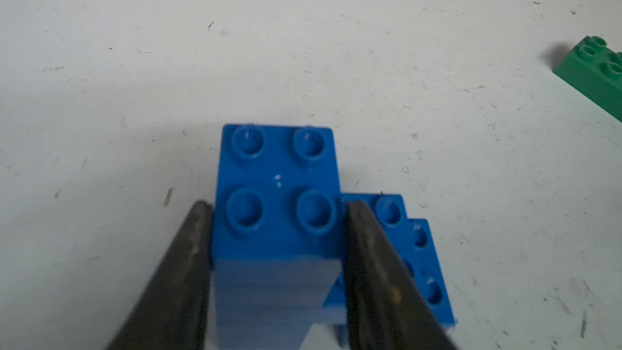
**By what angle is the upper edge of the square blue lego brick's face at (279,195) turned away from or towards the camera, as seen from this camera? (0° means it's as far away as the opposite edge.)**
23° away

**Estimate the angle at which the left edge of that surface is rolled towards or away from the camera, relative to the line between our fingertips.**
1° towards

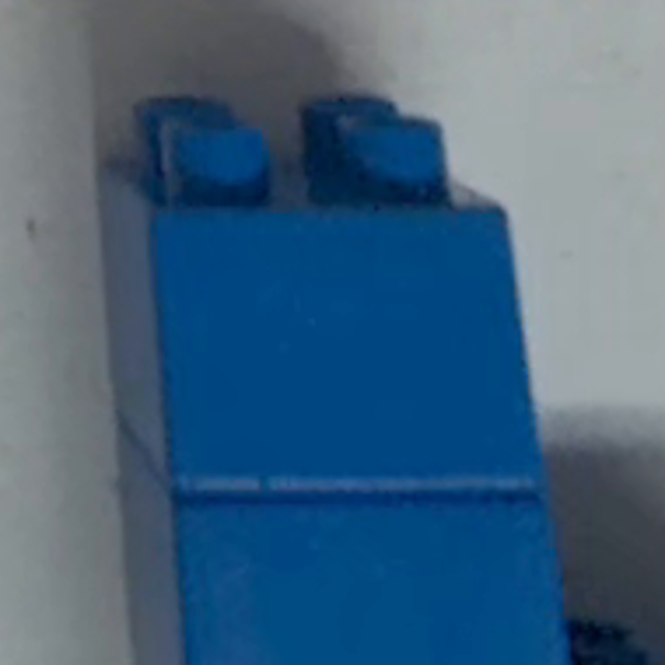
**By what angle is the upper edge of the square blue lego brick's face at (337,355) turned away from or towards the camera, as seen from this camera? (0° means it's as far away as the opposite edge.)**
7° towards

